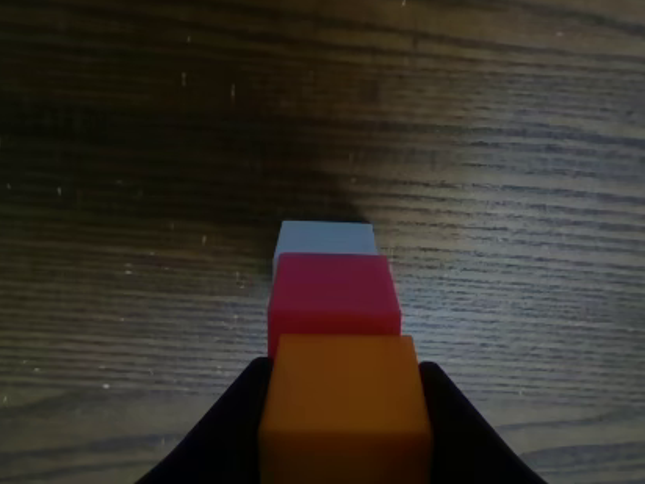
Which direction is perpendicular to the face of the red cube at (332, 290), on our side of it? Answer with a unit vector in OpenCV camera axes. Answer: [0.01, -0.88, -0.47]
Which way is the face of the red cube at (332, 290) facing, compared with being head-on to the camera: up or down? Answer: Up.
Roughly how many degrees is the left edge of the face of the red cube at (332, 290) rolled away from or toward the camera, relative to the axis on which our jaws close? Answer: 2° toward.
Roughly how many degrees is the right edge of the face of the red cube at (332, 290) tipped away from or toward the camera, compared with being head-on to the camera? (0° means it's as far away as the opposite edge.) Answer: 1° away.
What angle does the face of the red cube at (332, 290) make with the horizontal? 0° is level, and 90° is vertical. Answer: 83°.
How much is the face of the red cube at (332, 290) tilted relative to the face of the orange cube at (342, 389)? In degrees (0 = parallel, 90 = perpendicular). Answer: 4°.
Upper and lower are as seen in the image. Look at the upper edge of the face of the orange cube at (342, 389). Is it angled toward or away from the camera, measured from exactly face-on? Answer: Away.
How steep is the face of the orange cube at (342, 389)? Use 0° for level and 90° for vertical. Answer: 79°.
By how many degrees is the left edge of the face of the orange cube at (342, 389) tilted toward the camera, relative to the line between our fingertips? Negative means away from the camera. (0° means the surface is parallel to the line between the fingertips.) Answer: 2
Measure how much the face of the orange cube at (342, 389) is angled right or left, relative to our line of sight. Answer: 1° right.
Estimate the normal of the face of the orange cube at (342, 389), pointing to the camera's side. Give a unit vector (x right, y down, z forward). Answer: [0.00, -0.85, -0.53]
